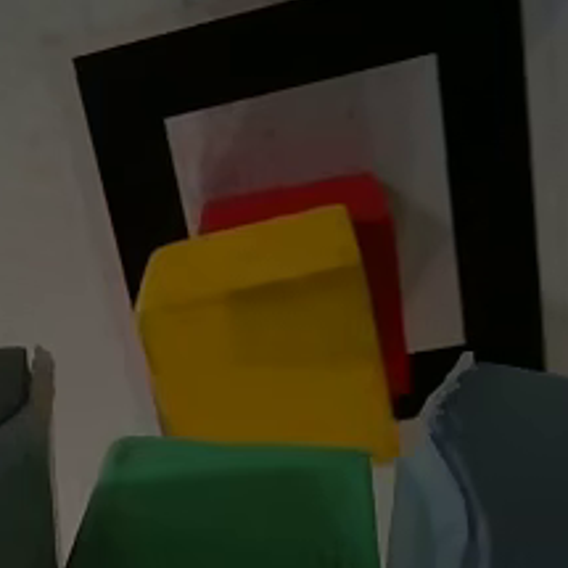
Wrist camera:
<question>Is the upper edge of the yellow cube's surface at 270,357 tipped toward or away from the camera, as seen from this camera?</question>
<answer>toward</answer>
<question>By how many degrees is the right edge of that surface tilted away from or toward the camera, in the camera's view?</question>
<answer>0 degrees</answer>
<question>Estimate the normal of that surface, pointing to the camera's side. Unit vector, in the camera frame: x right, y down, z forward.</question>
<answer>[0.02, 0.23, -0.97]</answer>
